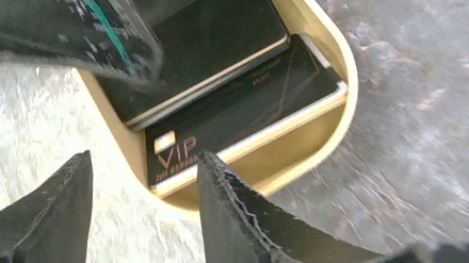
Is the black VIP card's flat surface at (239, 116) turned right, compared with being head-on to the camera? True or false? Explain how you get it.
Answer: Normal (right, down, forward): x=-0.44, y=-0.66, z=-0.60
Result: false
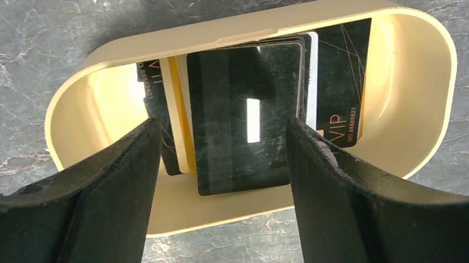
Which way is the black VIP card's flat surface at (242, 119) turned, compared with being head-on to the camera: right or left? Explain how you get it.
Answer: Normal (right, down, forward): x=0.11, y=0.56, z=-0.82
Result: right
